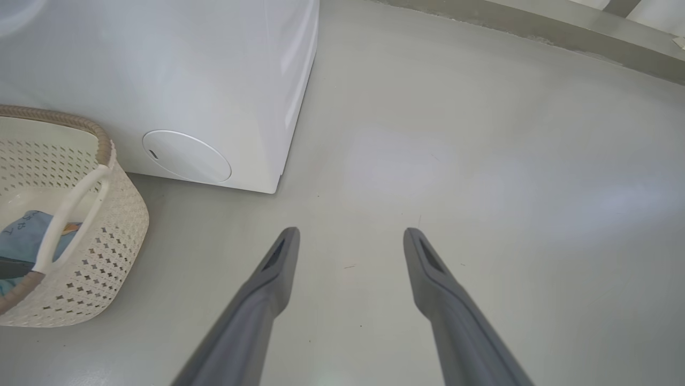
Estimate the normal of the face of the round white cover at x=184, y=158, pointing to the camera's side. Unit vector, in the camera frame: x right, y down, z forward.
(-0.09, 0.85, -0.52)
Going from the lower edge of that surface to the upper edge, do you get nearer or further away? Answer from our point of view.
Nearer
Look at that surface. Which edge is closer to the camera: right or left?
Right
